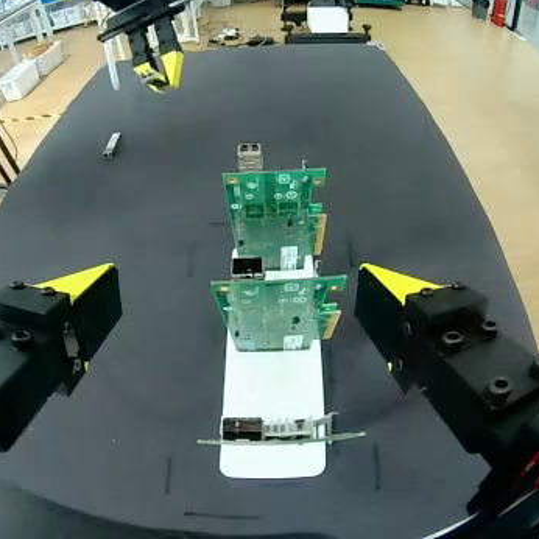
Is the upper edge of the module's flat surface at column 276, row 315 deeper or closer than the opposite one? Closer
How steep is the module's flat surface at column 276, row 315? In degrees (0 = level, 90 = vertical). 90°
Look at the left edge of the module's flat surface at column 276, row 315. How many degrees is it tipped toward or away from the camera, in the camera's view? 2° toward
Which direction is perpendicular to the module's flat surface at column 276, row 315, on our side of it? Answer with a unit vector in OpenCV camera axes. x=0.01, y=0.87, z=-0.49
